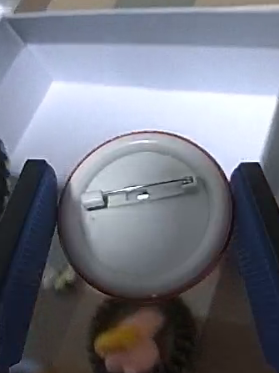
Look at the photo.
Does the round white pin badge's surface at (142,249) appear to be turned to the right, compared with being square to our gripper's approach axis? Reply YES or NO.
NO
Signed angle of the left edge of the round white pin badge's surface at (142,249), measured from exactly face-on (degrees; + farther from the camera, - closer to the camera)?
8
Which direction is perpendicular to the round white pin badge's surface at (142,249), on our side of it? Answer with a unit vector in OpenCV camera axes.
x=-0.14, y=-0.20, z=-0.97
